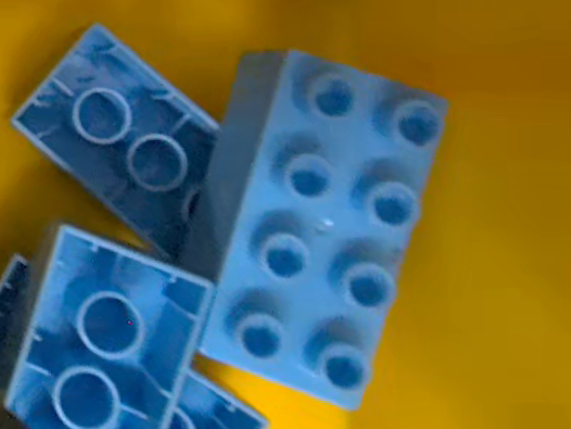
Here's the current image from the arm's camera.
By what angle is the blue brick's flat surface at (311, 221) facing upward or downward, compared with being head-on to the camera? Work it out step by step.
Normal (right, down, forward): [0.43, 0.13, -0.89]
Result: down by 9 degrees

